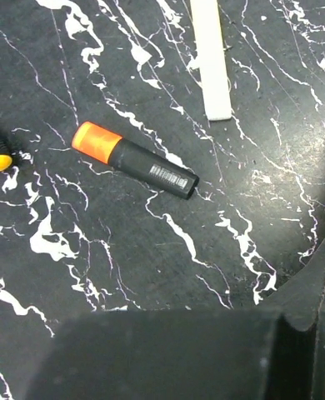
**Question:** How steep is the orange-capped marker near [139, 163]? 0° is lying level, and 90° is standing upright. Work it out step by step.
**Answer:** Ends: left [75, 132]; right [194, 189]
Axis, right to left (right, down, forward): x=-0.86, y=-0.44, z=0.27
Up: x=-0.30, y=-0.07, z=-0.95
Result: 2 deg.

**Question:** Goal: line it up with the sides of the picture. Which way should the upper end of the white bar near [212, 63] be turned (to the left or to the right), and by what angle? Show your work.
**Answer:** Ends: upper [203, 0]; lower [219, 120]
Result: Turn it right by 7 deg.

